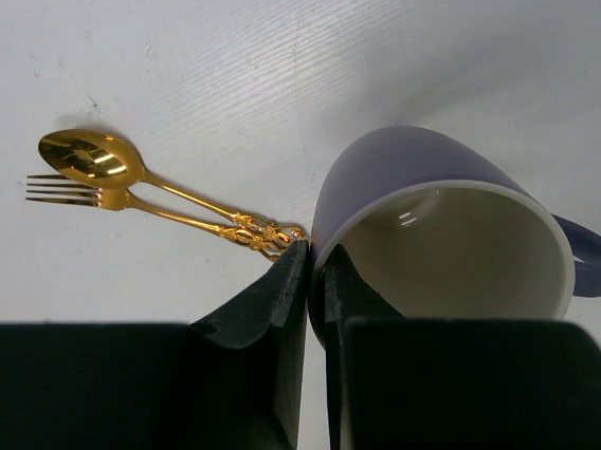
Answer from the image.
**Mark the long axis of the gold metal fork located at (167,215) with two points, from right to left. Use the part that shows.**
(283,247) and (27,177)

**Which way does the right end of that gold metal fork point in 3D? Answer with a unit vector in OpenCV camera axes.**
(0.96, 0.27, 0.02)

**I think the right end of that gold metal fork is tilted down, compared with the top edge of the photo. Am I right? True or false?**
true

